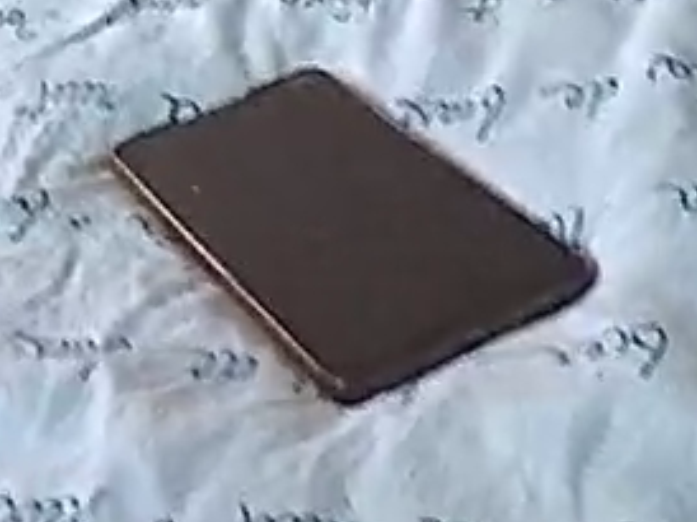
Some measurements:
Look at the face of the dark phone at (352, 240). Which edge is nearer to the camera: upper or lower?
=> Lower
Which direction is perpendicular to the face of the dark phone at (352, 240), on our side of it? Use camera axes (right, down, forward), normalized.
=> x=-0.18, y=-0.83, z=-0.52
